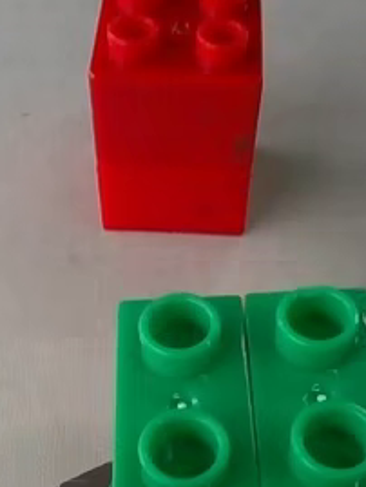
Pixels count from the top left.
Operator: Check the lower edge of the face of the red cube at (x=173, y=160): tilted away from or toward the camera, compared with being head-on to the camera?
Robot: away
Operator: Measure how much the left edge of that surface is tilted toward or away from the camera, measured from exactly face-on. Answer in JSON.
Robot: {"direction": "away", "degrees": 5}
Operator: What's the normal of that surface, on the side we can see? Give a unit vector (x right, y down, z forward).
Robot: (-0.07, 0.56, -0.83)
